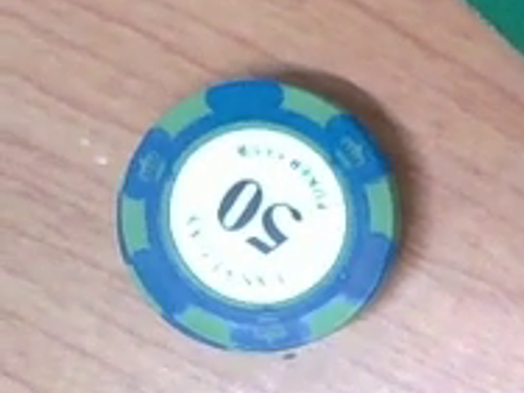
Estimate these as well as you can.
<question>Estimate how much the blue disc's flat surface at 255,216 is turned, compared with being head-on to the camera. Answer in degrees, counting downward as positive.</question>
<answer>3</answer>
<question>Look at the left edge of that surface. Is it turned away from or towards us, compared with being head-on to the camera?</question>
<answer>away from us</answer>
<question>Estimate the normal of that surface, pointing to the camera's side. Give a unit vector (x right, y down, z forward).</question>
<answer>(-0.47, 0.03, -0.88)</answer>
